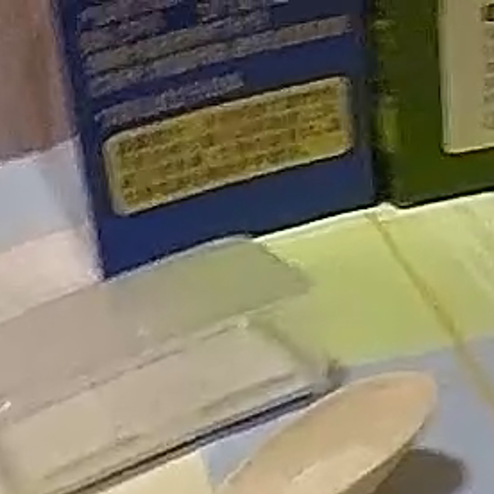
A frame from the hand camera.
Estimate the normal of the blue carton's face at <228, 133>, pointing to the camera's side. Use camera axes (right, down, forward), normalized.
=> [0.26, 0.33, -0.91]
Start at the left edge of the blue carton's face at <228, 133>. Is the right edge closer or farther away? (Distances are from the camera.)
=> Farther away.
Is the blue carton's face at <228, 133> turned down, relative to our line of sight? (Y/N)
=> Y
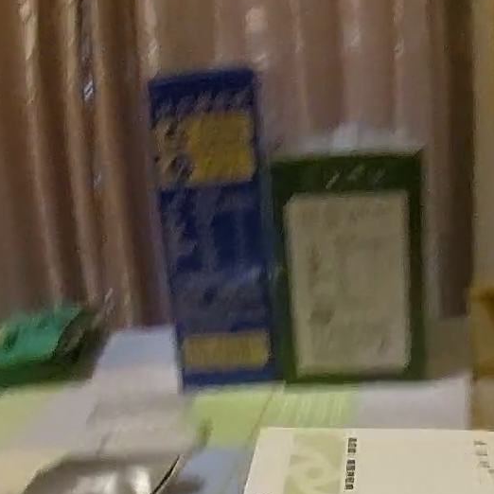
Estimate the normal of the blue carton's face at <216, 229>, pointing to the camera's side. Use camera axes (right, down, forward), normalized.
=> [-0.13, 0.21, -0.97]
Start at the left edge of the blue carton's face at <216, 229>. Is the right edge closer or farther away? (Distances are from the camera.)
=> Closer.
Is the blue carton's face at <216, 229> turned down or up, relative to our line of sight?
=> Down.
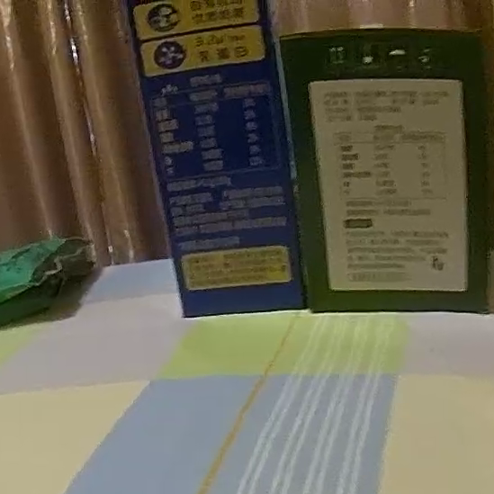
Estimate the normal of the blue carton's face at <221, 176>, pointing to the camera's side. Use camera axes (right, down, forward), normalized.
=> [-0.14, 0.25, -0.96]
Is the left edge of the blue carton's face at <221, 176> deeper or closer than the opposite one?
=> Deeper.
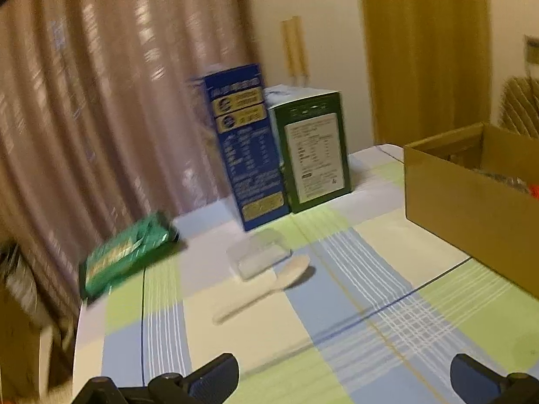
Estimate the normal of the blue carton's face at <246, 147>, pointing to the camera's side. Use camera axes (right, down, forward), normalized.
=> [0.35, 0.34, -0.87]
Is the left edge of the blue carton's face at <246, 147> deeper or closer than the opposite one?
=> Closer.
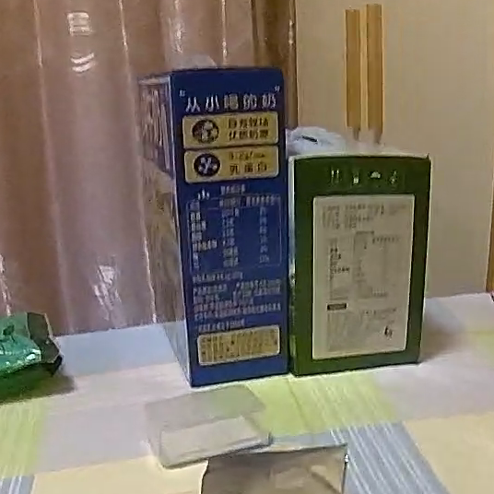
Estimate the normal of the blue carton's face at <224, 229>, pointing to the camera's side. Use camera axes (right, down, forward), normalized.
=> [0.25, 0.22, -0.94]
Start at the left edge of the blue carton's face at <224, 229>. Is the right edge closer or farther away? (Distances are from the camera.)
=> Farther away.
